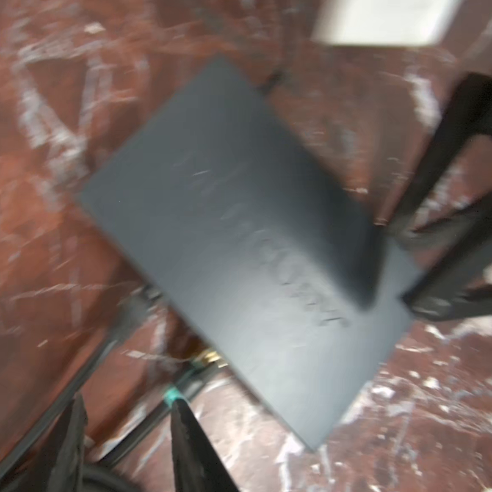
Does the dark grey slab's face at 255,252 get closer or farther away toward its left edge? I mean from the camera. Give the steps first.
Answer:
Normal (right, down, forward): [0.47, -0.11, -0.88]
Result: Closer.
